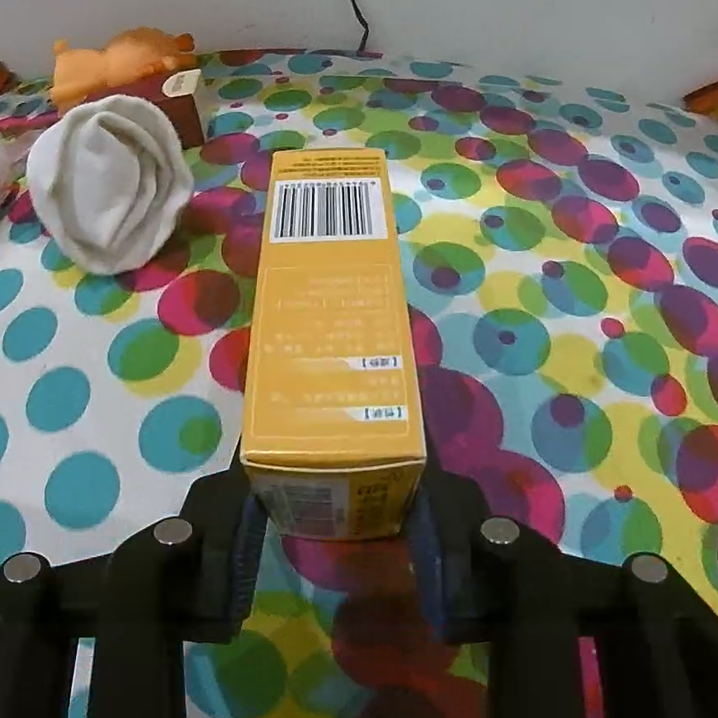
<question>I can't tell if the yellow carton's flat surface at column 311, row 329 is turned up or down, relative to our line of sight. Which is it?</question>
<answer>up</answer>
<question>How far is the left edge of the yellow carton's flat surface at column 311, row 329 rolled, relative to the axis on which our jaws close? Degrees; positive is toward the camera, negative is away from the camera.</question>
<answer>-3</answer>
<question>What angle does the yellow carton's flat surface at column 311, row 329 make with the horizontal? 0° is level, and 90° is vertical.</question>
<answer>2 degrees</answer>
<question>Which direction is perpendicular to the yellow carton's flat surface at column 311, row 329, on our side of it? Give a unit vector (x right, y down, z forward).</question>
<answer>x=0.00, y=-0.51, z=-0.86</answer>
